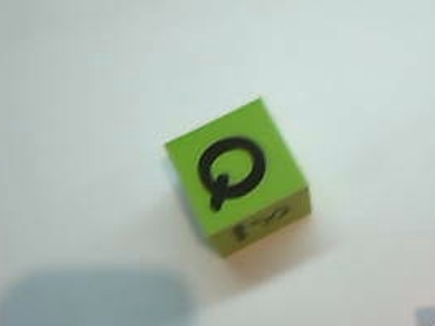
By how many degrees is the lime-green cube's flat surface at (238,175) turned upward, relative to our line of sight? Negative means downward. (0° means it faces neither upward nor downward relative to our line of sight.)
17
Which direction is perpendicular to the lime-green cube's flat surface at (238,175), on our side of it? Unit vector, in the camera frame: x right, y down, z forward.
(-0.15, -0.30, -0.94)
